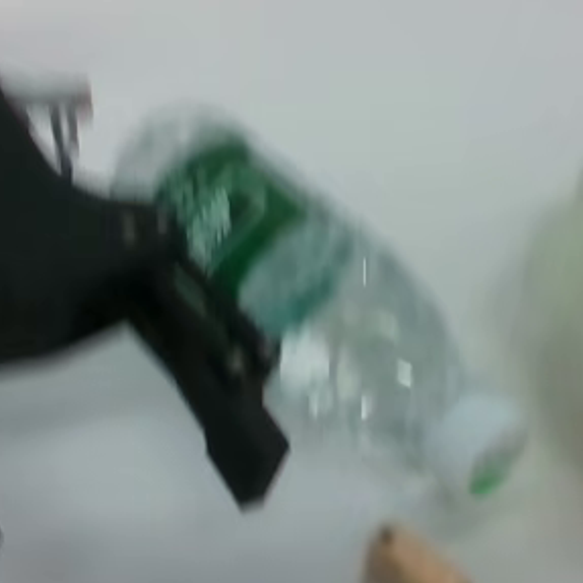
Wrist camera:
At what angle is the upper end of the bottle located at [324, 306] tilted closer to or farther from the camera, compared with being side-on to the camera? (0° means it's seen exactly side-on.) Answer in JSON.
{"direction": "farther", "degrees": 23}
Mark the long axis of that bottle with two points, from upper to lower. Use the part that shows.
[152, 119] and [494, 490]
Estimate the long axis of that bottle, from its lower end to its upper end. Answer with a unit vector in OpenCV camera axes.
(-0.62, -0.68, 0.40)
